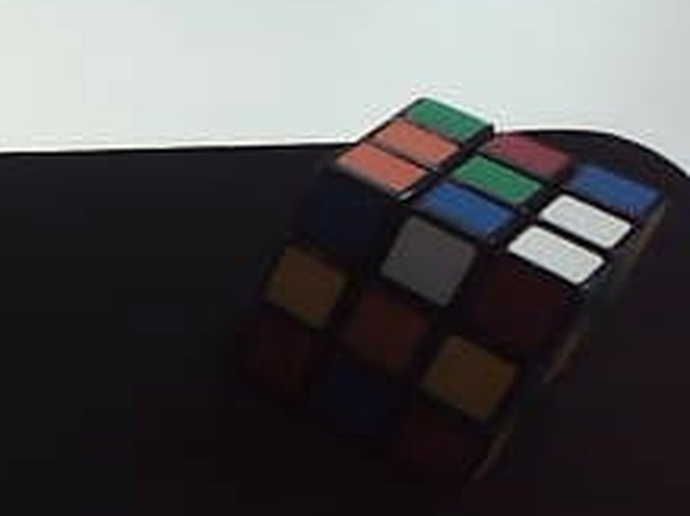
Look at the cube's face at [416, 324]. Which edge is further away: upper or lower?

Lower

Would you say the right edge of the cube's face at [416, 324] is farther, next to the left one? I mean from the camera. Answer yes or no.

No

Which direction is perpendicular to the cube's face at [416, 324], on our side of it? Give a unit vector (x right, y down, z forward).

[-0.40, 0.32, -0.86]

